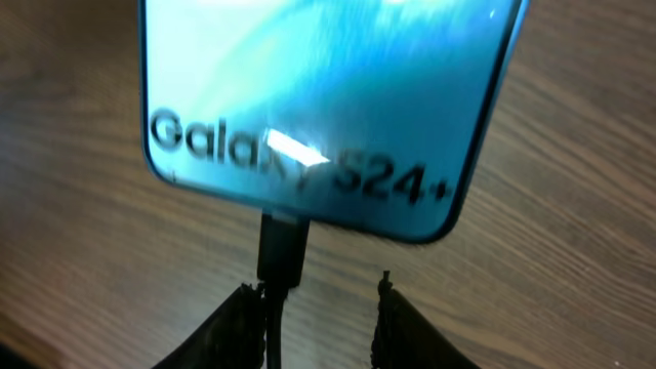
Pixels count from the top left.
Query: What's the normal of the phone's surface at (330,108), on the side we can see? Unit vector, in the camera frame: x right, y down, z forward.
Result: x=-0.18, y=0.24, z=-0.95
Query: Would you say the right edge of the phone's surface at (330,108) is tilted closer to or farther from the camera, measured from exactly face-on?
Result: closer
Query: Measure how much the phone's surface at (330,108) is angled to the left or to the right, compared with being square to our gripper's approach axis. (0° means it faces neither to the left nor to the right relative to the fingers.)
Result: 11 degrees left
